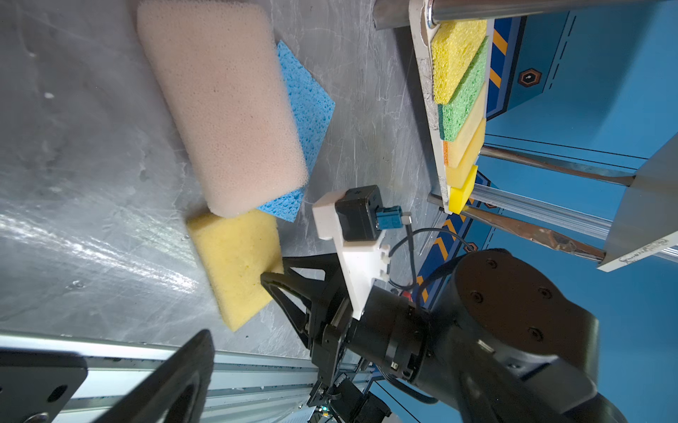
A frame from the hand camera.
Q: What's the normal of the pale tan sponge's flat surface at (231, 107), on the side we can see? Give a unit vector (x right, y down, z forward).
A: [0.67, 0.12, -0.74]
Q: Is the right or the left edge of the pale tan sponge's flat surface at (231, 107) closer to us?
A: The left edge.
